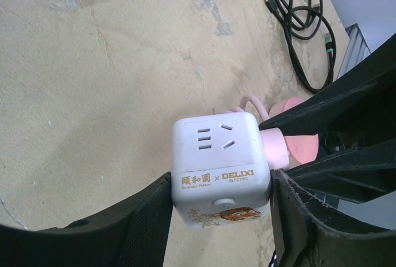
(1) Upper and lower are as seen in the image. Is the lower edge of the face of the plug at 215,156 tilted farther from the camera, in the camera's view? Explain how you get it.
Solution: Normal (right, down, forward): x=-0.12, y=-0.52, z=-0.84
Result: No.
